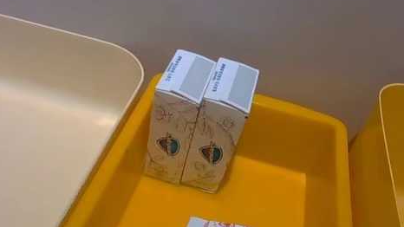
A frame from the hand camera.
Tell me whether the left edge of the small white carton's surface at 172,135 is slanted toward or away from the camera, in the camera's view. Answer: Away.
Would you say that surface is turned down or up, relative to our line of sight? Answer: Down.
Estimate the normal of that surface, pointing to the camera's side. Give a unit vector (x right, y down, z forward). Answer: x=-0.24, y=0.57, z=-0.79
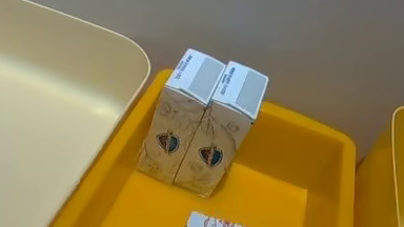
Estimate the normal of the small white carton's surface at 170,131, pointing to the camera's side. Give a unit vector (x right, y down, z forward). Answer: x=-0.27, y=0.54, z=-0.79
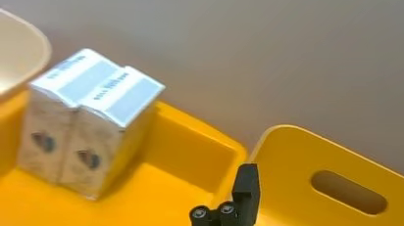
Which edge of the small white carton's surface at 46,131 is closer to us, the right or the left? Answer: Right.
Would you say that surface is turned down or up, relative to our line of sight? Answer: Down.
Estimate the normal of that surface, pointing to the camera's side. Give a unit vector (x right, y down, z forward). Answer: x=-0.38, y=0.55, z=-0.74
